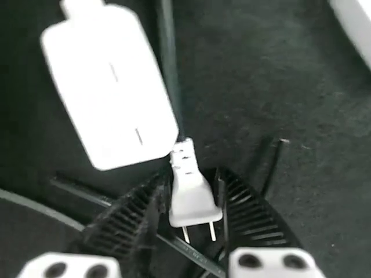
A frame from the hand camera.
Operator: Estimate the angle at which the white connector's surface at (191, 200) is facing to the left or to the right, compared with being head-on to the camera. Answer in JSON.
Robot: {"direction": "left", "degrees": 2}
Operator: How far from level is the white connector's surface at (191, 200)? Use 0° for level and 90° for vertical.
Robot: 26°
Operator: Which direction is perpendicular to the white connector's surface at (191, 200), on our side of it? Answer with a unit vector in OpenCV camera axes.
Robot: [-0.05, 0.04, -1.00]
